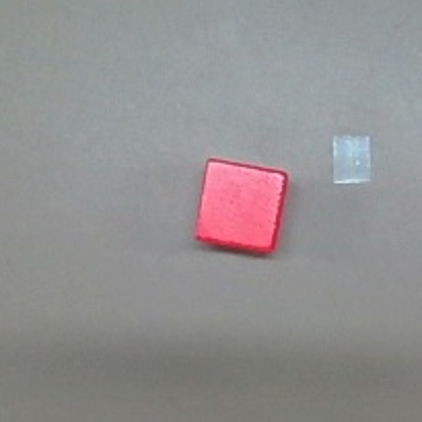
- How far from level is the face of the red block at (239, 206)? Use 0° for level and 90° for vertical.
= 1 degree.
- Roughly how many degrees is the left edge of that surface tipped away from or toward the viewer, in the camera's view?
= 3 degrees away.
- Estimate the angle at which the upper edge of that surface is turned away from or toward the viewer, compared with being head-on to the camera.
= 1 degree toward.
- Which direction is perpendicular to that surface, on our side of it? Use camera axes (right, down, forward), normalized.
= (-0.08, 0.02, -1.00)
